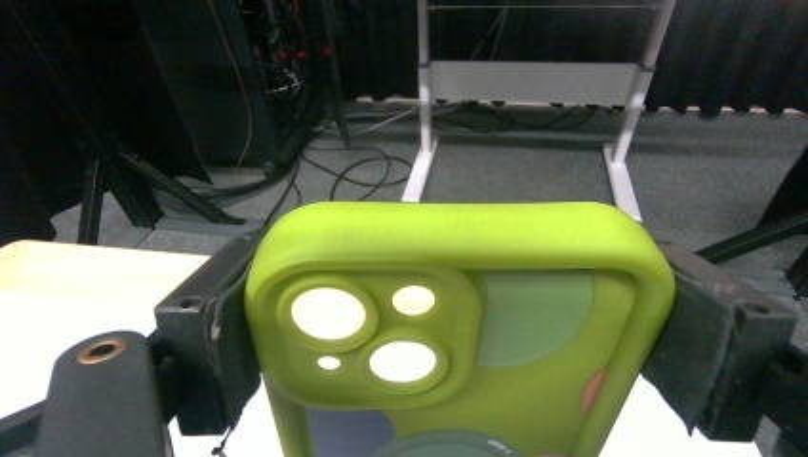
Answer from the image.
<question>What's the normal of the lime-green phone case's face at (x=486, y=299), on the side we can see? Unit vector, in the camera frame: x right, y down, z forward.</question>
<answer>x=0.03, y=0.46, z=-0.89</answer>
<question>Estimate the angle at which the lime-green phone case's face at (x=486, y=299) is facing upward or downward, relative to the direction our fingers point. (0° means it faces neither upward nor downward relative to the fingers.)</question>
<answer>Downward by 9°.</answer>
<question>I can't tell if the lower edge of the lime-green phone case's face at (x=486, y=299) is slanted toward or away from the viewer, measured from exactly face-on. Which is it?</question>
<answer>Away from the viewer.</answer>
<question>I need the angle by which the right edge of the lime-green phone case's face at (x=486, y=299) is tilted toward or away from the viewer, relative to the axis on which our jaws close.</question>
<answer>Away from the viewer by 2°.</answer>
